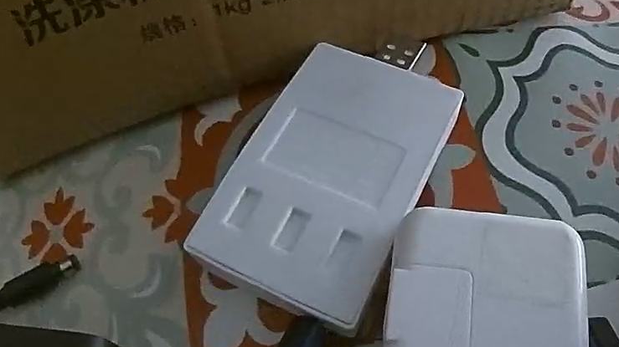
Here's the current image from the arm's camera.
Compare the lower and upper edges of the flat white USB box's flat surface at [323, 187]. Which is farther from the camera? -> Upper
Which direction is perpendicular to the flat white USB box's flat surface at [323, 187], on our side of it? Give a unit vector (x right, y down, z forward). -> x=-0.13, y=-0.50, z=-0.86
